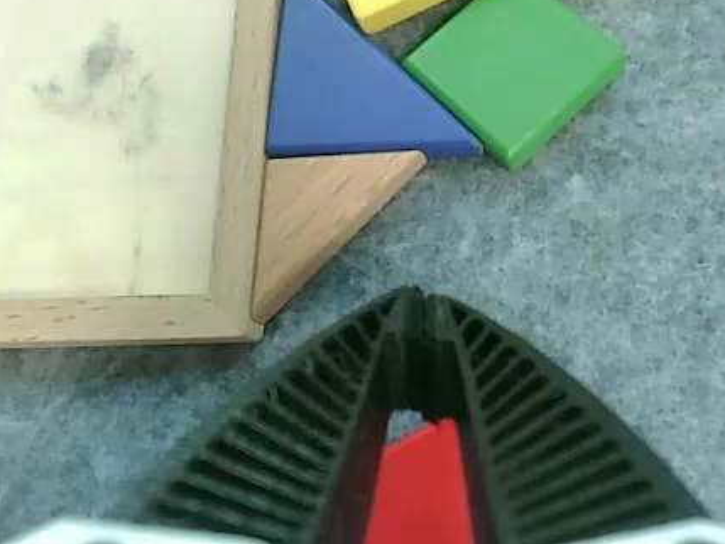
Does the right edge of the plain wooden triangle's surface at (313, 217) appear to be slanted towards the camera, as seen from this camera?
Yes

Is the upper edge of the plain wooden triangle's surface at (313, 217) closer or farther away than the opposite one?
Farther away

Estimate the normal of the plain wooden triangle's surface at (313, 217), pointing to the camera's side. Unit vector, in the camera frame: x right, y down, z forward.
x=-0.27, y=-0.19, z=-0.94

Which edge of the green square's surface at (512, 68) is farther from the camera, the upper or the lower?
Upper

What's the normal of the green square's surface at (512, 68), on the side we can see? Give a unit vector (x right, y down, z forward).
x=-0.27, y=-0.22, z=-0.94

